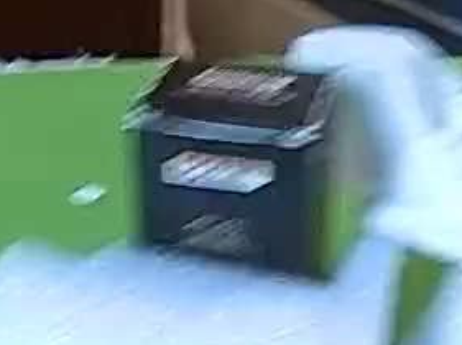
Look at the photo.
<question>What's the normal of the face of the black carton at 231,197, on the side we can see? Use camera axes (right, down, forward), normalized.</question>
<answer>[-0.21, 0.37, -0.91]</answer>
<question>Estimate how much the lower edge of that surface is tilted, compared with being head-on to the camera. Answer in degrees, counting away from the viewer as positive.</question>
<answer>23</answer>
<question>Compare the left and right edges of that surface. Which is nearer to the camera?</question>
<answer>Right</answer>
